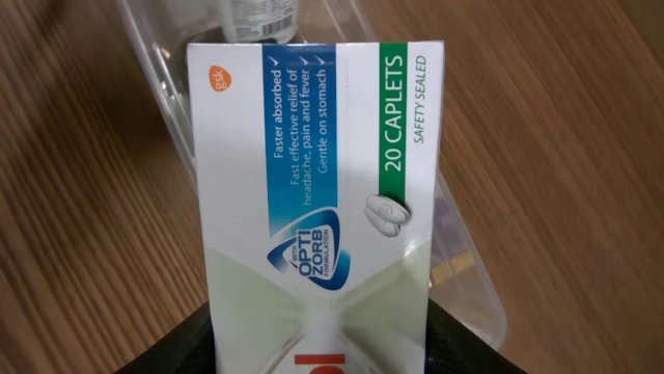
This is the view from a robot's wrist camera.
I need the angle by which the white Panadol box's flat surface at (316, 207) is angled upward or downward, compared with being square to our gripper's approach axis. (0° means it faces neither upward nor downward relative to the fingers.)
16° up
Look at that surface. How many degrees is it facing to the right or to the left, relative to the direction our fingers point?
0°
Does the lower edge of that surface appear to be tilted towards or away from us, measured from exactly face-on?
away
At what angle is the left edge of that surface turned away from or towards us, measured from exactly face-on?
3° away
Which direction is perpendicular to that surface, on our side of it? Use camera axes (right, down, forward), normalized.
x=0.00, y=0.16, z=-0.99
